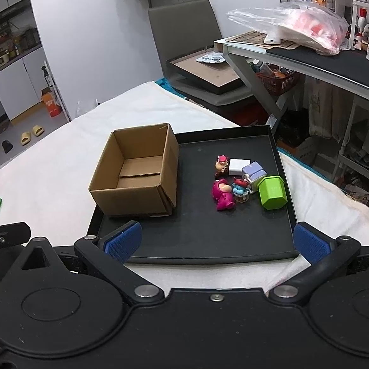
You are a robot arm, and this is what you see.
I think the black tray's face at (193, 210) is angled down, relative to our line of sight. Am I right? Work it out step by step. Normal (right, down, forward): x=-0.20, y=-0.64, z=-0.74
Result: no
